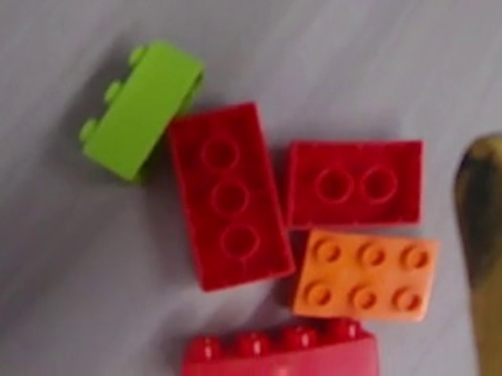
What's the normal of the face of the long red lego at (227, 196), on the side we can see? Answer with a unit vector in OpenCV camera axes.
x=0.02, y=-0.05, z=-1.00
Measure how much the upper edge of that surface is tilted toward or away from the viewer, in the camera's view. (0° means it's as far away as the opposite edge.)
away by 2 degrees
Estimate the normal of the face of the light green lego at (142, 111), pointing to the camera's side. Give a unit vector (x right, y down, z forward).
x=0.08, y=-0.04, z=-1.00
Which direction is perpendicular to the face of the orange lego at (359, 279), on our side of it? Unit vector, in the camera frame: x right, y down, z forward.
x=0.05, y=-0.03, z=-1.00
